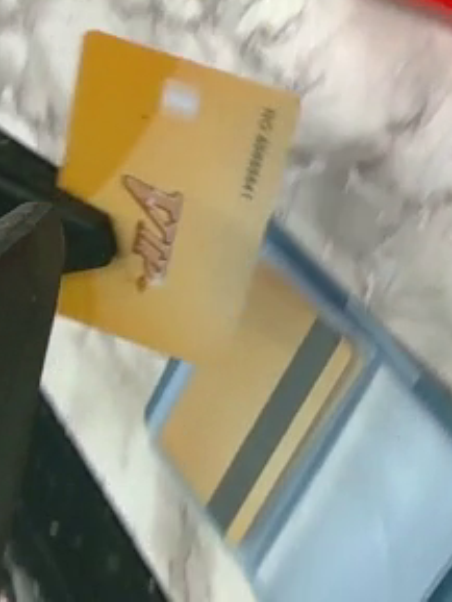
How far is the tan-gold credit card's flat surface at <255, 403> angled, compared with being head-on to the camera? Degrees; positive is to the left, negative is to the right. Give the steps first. Normal (right, down, forward): x=-0.70, y=-0.06, z=-0.71
Result: 43
